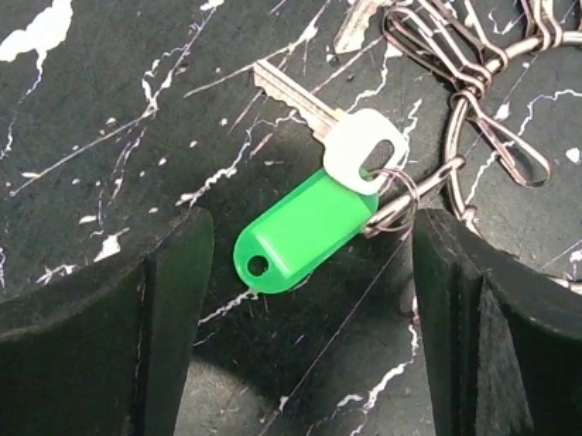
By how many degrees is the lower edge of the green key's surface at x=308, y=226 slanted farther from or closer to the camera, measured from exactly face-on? Closer by 2°.
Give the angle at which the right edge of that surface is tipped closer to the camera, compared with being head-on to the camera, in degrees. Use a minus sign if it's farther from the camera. -2
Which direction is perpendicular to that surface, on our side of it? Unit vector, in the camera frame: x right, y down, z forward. [0.00, -0.06, -1.00]
